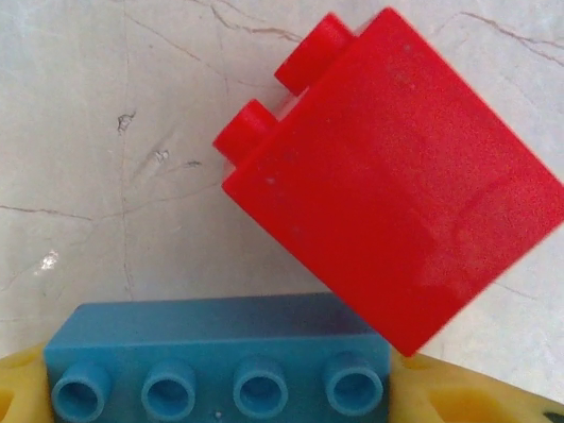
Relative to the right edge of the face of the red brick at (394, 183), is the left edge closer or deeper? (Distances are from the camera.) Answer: closer
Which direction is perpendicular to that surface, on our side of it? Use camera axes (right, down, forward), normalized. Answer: (0.12, 0.19, -0.97)
